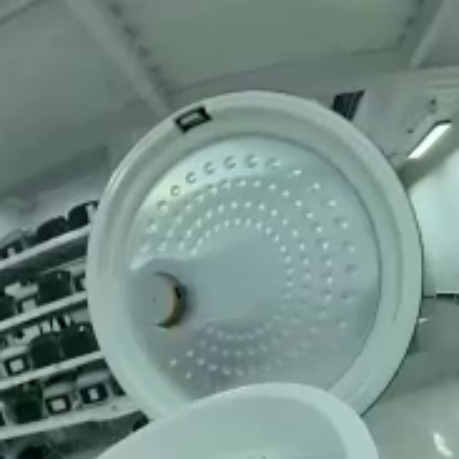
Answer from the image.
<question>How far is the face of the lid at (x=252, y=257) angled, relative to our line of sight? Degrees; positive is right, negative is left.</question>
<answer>-23</answer>
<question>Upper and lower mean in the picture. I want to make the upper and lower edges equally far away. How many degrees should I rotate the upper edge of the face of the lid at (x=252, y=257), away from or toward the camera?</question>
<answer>turn it toward the camera by 4°</answer>
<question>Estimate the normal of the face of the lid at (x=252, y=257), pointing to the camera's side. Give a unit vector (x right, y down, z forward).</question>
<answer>(-0.45, -0.13, -0.89)</answer>
